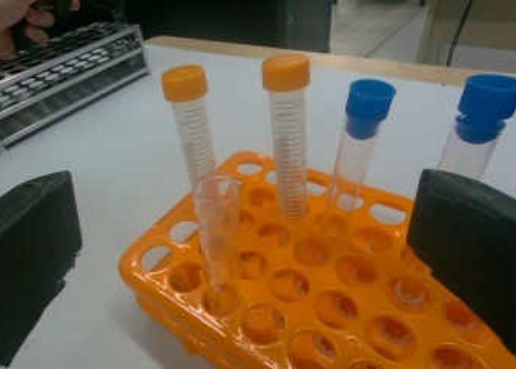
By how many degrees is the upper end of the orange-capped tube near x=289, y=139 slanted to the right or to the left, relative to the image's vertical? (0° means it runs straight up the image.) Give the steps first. Ends: upper x=284, y=54; lower x=294, y=219
Result: Left by 4°
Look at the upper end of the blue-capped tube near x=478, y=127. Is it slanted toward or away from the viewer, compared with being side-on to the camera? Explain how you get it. Ends: upper x=501, y=75; lower x=457, y=174
Axis, lower to upper (right, down, forward): [-0.06, -0.75, -0.66]
Result: Toward
